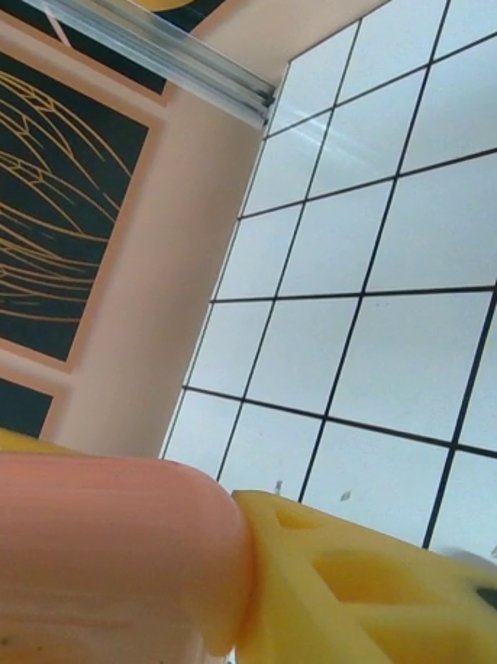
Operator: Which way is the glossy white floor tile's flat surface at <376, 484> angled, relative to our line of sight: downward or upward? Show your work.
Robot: Normal (right, down, forward): [-0.75, -0.34, -0.57]
Result: Up
